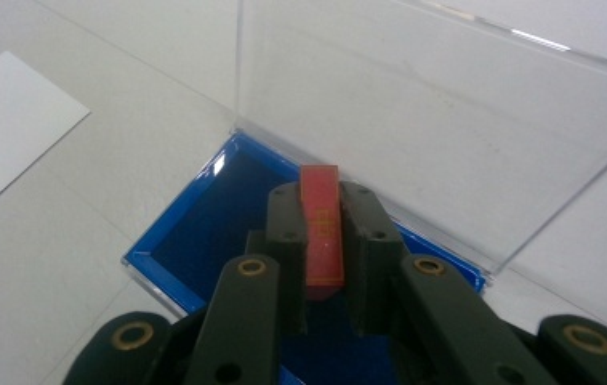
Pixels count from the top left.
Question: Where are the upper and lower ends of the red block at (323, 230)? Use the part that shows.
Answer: (319, 165) and (328, 299)

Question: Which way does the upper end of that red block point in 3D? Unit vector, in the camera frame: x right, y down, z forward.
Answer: [-0.04, -0.90, 0.43]

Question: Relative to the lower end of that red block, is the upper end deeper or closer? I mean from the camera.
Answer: deeper

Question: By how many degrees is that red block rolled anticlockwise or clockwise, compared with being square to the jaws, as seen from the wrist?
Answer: 2 degrees anticlockwise

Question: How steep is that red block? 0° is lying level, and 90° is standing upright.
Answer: 0 degrees

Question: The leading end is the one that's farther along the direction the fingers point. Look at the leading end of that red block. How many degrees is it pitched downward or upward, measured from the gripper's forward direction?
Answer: 47 degrees upward

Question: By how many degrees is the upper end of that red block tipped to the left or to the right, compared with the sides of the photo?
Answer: 4 degrees to the left

